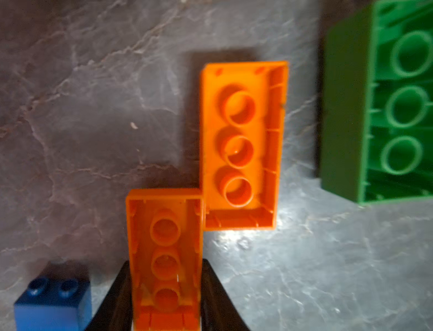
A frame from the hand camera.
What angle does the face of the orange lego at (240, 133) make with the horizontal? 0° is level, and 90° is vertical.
2°.

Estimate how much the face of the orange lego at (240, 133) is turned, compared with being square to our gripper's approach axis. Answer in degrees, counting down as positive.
-17

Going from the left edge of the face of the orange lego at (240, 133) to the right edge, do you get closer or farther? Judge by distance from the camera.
Farther.

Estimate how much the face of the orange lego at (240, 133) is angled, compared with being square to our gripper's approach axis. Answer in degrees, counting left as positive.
1

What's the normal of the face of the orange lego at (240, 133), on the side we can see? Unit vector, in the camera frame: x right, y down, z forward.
[0.26, 0.18, -0.95]

